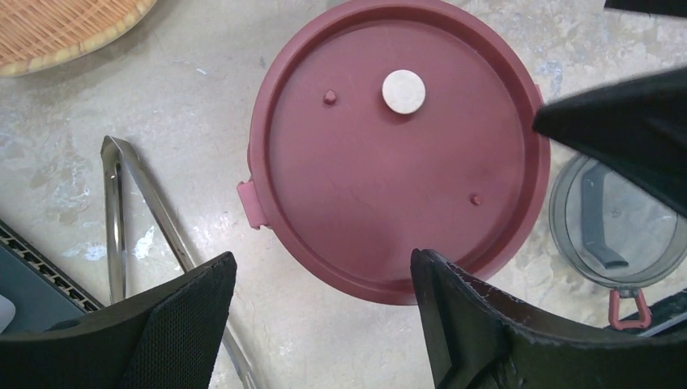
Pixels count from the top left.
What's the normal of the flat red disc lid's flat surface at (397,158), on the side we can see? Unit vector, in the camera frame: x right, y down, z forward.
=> x=0.14, y=0.02, z=-0.99
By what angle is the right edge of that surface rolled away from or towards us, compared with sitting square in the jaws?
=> 8 deg away.
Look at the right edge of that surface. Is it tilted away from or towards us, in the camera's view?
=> Away.
